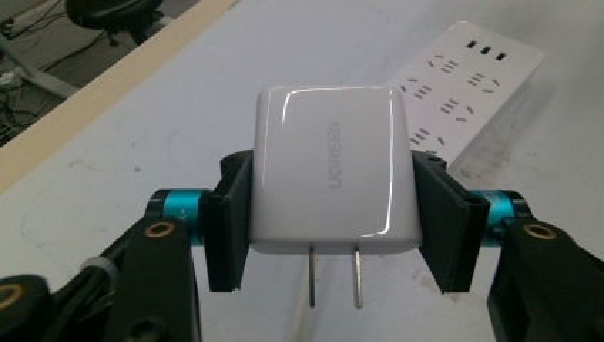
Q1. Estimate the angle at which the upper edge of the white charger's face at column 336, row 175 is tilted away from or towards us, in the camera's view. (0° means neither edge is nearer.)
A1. Away from us by 20 deg

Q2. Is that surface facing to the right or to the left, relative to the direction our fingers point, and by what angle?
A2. To the left by 4 deg

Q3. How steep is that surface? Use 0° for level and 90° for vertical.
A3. 15 deg

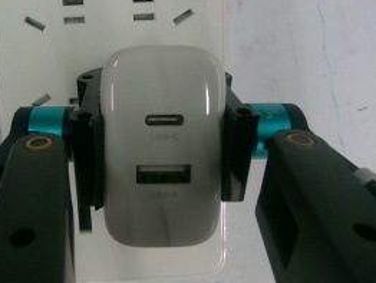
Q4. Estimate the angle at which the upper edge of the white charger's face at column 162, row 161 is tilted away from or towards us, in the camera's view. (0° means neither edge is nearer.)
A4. Towards us by 18 deg

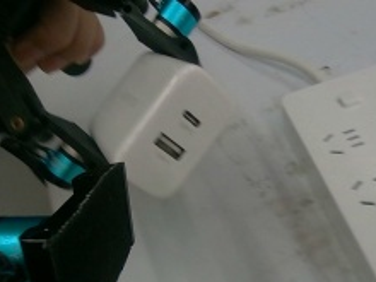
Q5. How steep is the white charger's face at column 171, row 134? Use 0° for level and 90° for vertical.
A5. 66 deg

